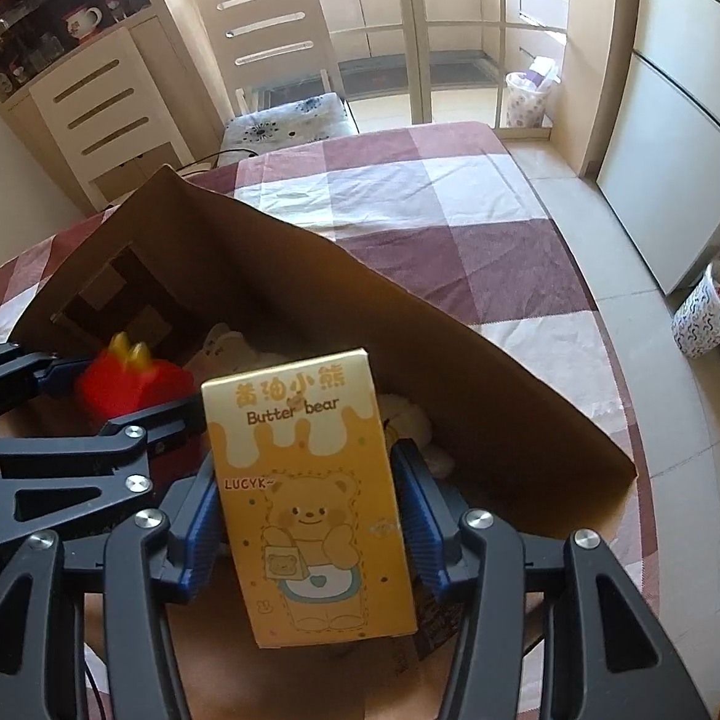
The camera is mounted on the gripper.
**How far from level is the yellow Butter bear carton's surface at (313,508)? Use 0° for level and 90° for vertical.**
18°

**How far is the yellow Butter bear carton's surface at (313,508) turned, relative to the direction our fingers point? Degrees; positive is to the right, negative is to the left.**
-8

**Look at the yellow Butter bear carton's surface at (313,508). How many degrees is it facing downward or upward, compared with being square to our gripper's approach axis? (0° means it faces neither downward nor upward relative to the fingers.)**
Up by 23°

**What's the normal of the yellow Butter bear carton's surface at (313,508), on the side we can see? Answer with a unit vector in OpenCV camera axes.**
[0.00, -0.11, -0.99]

